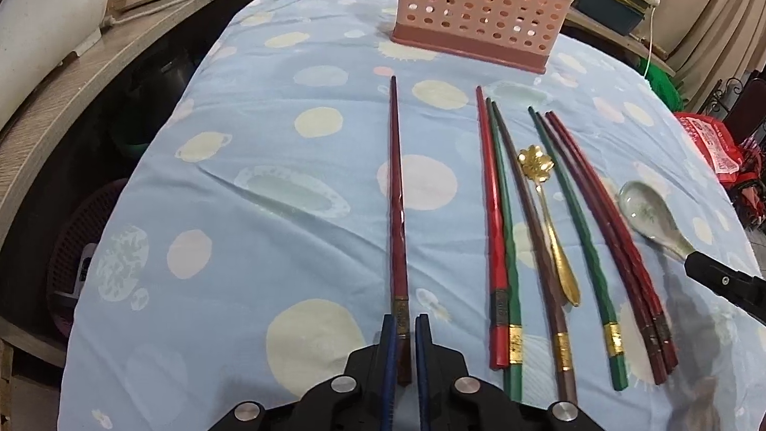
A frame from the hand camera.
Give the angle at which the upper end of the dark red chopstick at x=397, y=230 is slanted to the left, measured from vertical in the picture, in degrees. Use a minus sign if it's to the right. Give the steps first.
Ends: upper x=392, y=76; lower x=404, y=385
Result: 2

